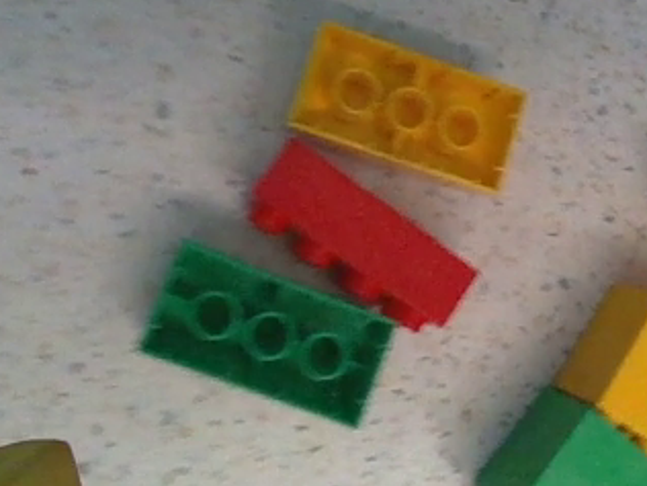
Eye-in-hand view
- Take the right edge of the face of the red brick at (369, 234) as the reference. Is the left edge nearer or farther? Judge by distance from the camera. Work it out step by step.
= Normal (right, down, forward): (0.12, 0.01, -0.99)
Result: Nearer.
